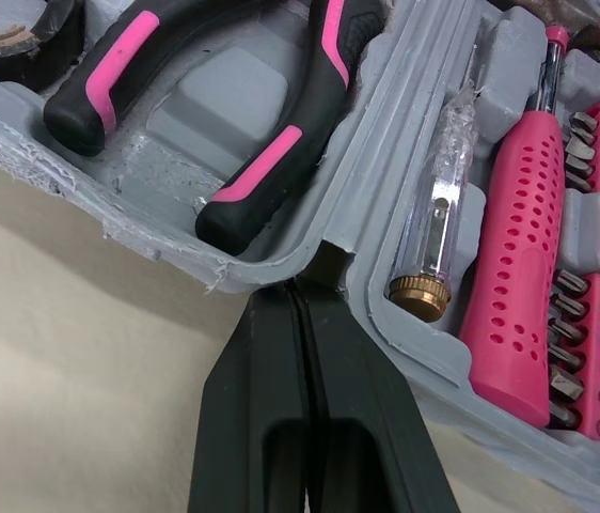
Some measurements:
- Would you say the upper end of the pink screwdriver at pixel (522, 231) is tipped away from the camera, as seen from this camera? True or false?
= true
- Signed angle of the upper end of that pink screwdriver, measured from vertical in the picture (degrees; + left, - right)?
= -9
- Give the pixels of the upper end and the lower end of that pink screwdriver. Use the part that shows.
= (554, 26) and (493, 415)
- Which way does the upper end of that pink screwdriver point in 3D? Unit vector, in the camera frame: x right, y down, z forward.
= (0.36, -0.79, 0.50)
